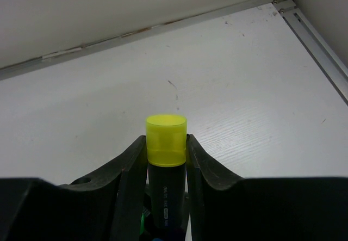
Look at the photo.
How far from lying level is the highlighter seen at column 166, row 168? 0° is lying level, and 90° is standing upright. 41°
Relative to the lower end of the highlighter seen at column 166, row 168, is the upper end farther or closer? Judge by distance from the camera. closer
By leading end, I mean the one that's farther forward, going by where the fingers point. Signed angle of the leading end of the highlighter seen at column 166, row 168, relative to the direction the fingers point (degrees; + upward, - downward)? 56
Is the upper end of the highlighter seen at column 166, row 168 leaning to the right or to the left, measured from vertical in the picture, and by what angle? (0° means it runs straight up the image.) 3° to the left
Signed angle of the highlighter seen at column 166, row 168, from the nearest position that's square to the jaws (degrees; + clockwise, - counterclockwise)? -2
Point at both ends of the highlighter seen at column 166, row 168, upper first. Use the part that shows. column 163, row 114 and column 170, row 228
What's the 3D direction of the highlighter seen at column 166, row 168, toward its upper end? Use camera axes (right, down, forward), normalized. [-0.04, -0.95, -0.32]
